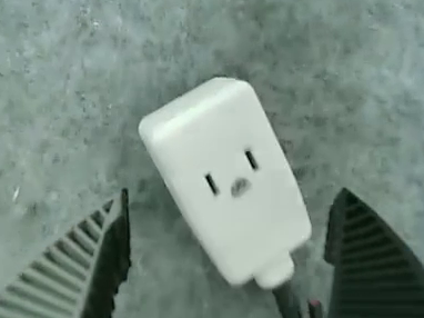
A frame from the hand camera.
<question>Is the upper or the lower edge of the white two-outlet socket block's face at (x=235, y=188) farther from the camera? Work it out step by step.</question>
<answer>Normal (right, down, forward): x=0.31, y=0.23, z=-0.92
Result: The lower edge</answer>
